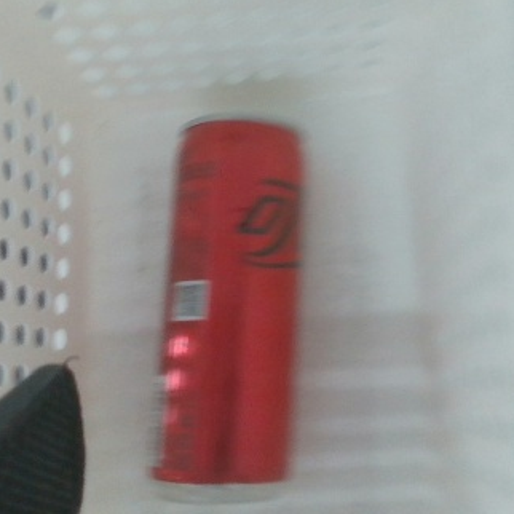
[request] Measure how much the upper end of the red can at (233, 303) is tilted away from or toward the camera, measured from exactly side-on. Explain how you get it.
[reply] Ends: upper (249, 120); lower (216, 498)
Axis, lower to upper (right, down, forward): [0.08, -0.99, 0.15]
Result: Away by 5°
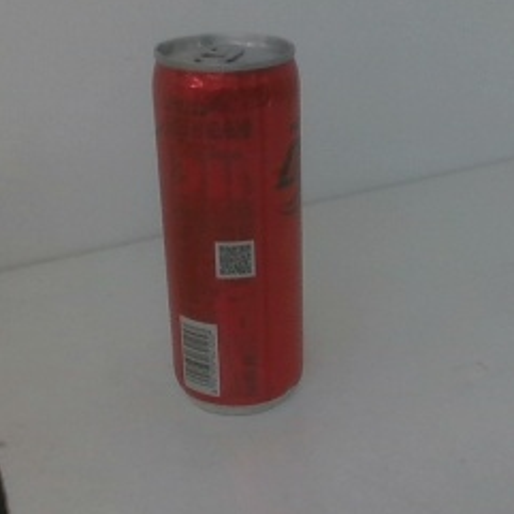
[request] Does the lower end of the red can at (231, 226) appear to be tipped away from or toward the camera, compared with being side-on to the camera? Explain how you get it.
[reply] Ends: lower (236, 412); upper (227, 34)
Axis, upper to lower (right, down, forward): [0.01, 0.90, 0.43]
Result: Away
